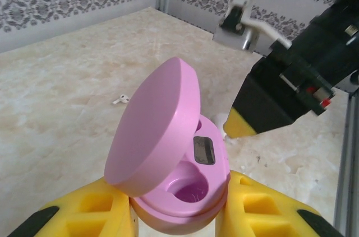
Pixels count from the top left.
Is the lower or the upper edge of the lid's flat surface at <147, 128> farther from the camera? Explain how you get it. Normal (right, down, forward): (-0.73, -0.52, -0.45)
Result: Upper.
